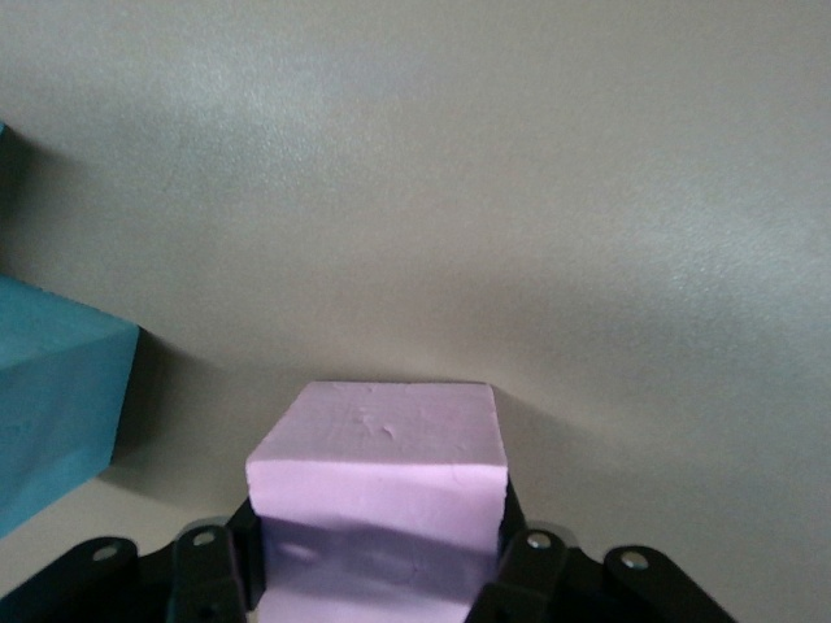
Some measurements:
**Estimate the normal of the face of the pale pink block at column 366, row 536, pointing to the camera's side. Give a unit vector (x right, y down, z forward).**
x=-0.05, y=0.22, z=-0.97

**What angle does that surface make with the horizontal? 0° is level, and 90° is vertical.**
3°

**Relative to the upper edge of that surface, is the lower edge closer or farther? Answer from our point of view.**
Farther

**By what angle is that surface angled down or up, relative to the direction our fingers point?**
8° down

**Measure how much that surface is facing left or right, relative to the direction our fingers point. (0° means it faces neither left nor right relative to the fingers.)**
2° left

